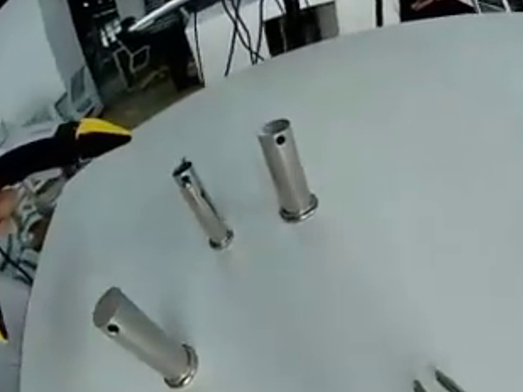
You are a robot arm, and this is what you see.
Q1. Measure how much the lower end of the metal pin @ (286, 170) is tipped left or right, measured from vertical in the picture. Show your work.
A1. Ends: lower (303, 219); upper (270, 121)
Result: 18 degrees right

